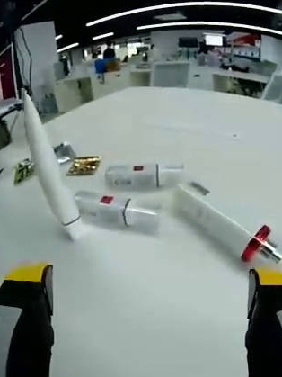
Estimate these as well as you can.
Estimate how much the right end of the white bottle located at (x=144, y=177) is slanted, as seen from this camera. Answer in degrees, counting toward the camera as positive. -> 5
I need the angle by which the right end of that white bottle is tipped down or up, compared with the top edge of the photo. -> Up by 2°
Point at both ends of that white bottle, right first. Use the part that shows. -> (x=183, y=175) and (x=105, y=178)
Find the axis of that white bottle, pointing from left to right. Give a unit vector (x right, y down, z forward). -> [0.99, -0.03, -0.11]
